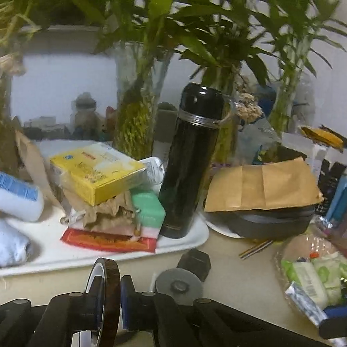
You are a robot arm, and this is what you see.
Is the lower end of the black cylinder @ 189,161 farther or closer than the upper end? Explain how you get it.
Ends: lower 171,238; upper 204,85
Axis, upper to lower (right, down, forward): [-0.19, 0.90, 0.40]
Result: Farther.

